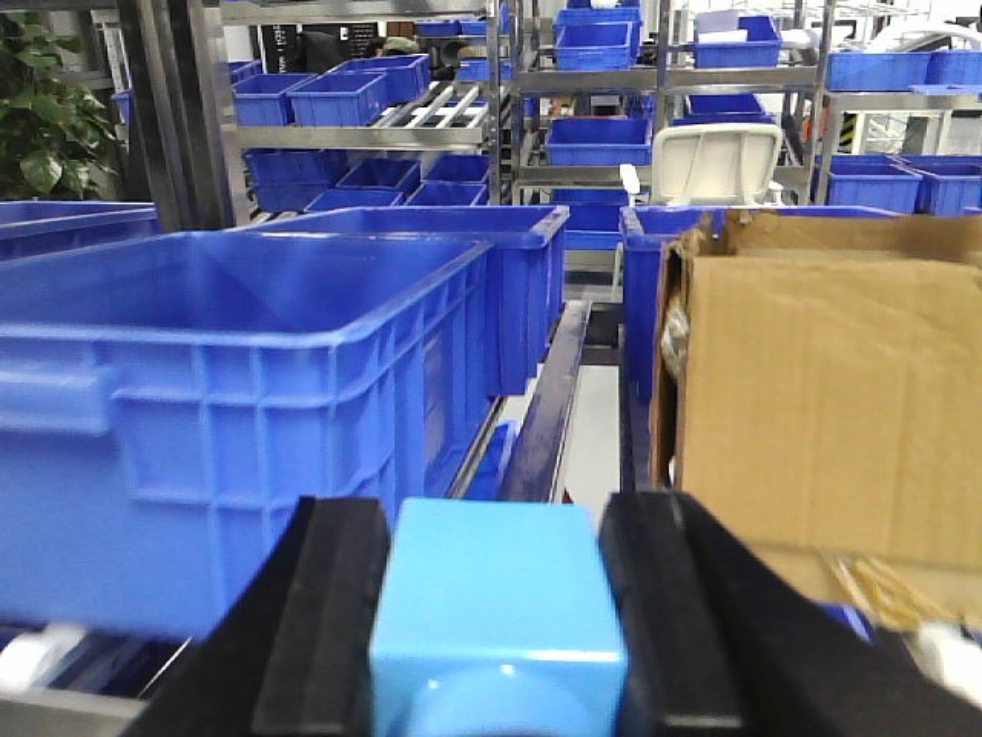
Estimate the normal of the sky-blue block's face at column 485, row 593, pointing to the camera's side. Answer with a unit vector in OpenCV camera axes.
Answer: x=0.07, y=-0.93, z=-0.37
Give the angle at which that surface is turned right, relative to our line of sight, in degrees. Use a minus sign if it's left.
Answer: 6
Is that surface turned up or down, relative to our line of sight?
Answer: up
